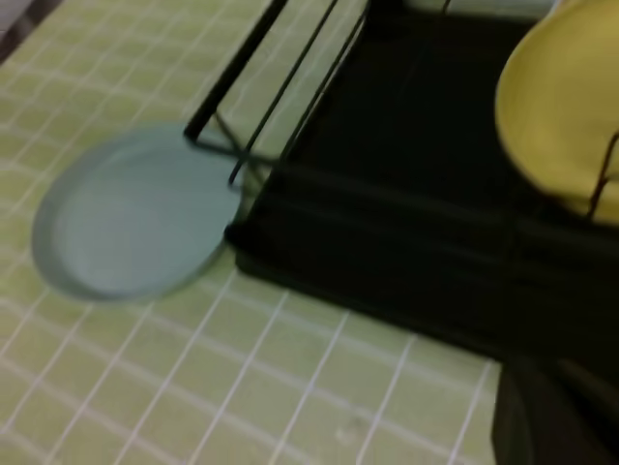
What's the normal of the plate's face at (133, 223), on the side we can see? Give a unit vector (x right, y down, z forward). [-0.19, -0.53, -0.83]
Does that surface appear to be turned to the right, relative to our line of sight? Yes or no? no
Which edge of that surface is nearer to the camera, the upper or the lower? lower
